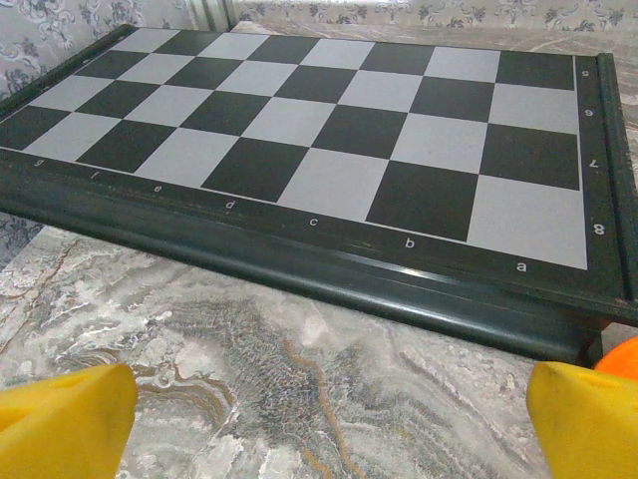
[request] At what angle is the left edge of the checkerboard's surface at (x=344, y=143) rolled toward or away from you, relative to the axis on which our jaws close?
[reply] 5 degrees away from me
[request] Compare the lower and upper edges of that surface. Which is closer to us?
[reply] the lower edge
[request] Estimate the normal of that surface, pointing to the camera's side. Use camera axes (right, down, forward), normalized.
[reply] (-0.10, -0.64, -0.76)
